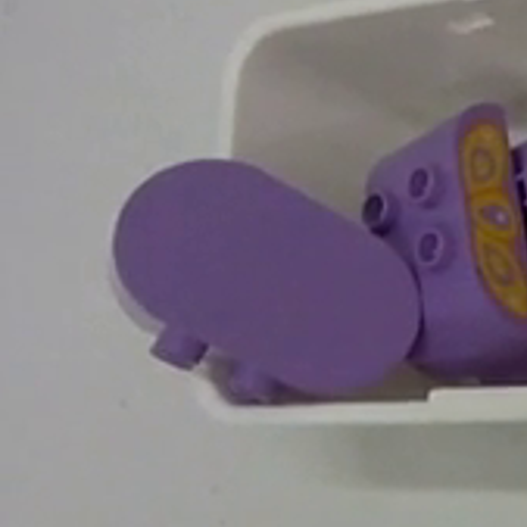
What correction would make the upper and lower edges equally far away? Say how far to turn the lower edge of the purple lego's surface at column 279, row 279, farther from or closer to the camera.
turn it farther from the camera by 7 degrees
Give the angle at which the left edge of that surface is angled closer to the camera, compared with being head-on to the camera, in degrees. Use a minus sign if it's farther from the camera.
6
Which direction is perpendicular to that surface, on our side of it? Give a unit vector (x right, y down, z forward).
[0.09, -0.13, -0.99]
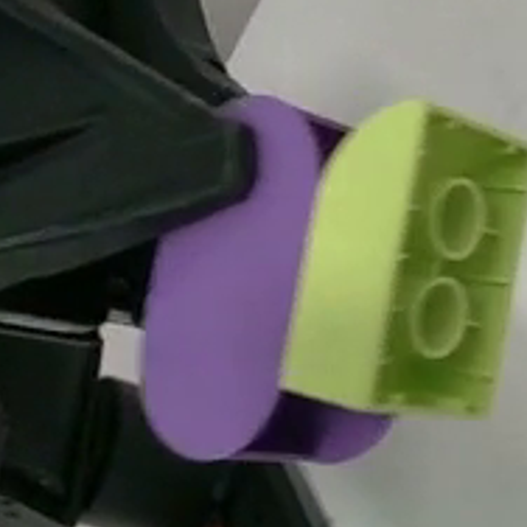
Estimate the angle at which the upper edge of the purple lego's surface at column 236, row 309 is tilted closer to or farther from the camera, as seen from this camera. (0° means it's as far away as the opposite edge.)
farther from the camera by 10 degrees
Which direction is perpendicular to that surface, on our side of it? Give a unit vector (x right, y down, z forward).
[-0.74, -0.14, -0.66]
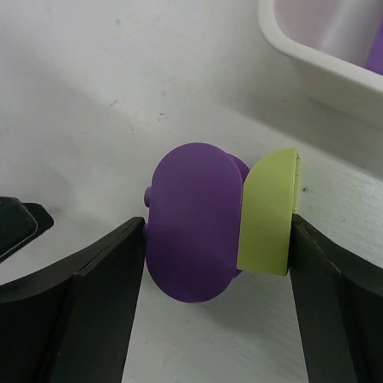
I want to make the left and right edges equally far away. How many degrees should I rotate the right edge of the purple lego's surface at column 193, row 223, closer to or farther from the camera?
turn it farther from the camera by 18 degrees
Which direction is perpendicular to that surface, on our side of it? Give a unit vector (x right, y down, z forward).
[-0.32, -0.01, -0.95]
